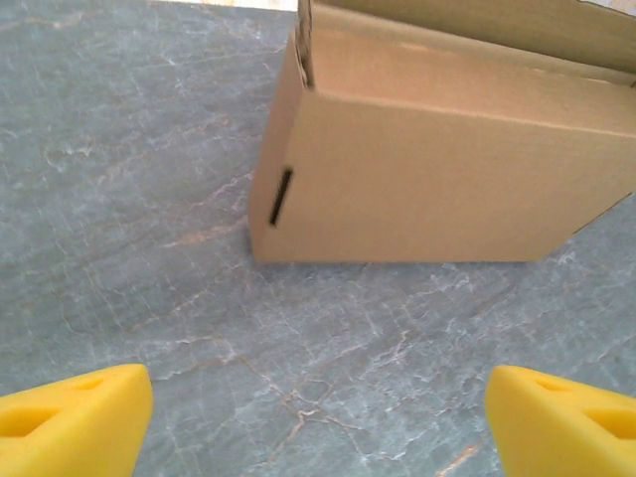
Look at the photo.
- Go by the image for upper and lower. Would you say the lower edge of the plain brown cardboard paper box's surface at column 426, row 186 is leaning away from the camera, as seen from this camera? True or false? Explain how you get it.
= Normal (right, down, forward): x=0.14, y=0.85, z=-0.51
Result: true
